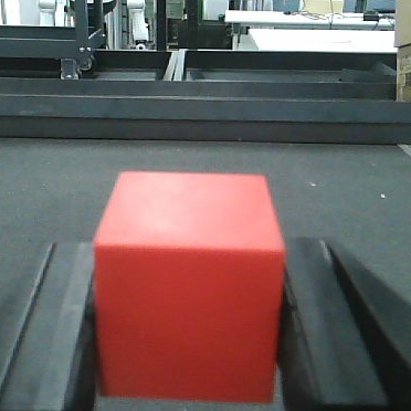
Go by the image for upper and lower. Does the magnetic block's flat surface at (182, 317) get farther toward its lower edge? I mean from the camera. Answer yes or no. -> yes
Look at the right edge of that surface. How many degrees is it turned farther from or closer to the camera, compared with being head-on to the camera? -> 0 degrees
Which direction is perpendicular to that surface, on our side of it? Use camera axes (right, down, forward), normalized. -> (0.03, 0.52, -0.85)
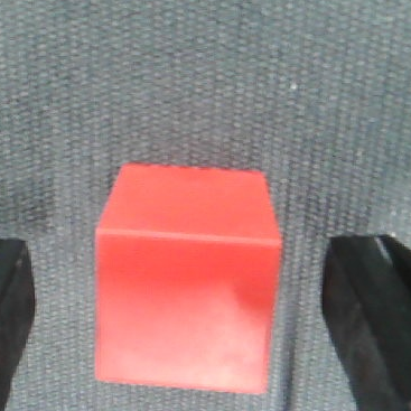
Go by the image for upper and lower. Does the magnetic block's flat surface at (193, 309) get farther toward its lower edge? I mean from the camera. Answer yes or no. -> yes
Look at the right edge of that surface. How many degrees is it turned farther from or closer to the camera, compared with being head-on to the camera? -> closer by 4 degrees
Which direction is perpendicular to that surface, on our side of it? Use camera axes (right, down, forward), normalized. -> (-0.03, 0.37, -0.93)
